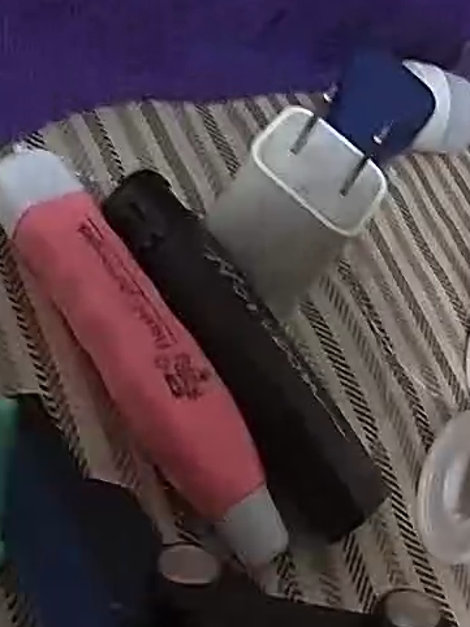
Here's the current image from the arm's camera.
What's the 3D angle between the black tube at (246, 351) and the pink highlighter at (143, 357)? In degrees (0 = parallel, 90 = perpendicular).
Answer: 2°.
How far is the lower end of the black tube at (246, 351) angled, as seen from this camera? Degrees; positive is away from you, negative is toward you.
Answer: -8
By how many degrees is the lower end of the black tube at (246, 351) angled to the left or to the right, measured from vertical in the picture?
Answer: 33° right.
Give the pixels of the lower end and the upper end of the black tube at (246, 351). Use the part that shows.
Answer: (355, 529) and (125, 179)
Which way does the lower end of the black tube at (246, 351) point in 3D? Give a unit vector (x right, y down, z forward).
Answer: x=0.58, y=0.80, z=-0.17
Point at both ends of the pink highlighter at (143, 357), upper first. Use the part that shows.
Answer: (3, 159) and (271, 559)
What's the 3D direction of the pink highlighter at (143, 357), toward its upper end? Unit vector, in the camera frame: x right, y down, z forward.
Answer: x=-0.60, y=-0.78, z=0.19
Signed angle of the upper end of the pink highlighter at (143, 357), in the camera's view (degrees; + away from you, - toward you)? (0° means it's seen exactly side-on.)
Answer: 13
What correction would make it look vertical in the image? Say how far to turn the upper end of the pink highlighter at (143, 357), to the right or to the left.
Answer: Turn it 34° right.
